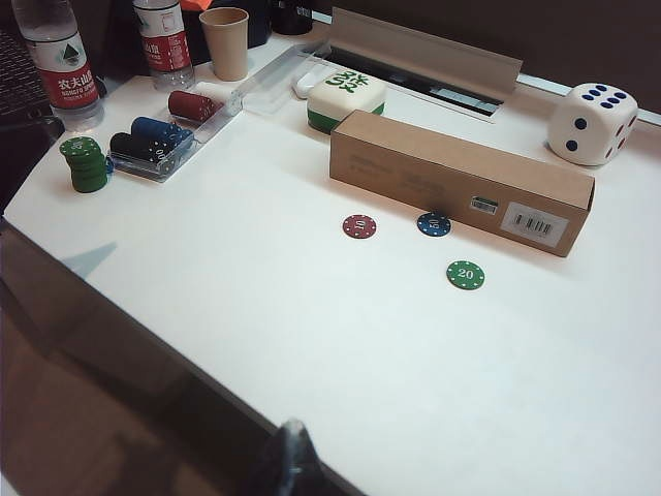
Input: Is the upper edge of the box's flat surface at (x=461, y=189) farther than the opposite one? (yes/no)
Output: No
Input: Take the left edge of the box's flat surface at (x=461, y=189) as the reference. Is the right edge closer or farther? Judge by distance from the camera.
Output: Closer
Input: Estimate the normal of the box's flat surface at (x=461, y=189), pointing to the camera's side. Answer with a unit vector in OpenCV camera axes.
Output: [-0.47, 0.59, -0.66]
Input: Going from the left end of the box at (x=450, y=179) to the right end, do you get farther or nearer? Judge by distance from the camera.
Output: Nearer
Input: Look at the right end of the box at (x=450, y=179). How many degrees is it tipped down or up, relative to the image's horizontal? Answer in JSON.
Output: {"direction": "down", "degrees": 19}
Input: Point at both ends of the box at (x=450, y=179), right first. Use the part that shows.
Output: (x=583, y=224) and (x=330, y=137)
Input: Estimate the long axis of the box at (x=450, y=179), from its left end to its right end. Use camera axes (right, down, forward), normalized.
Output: [0.87, 0.38, -0.31]
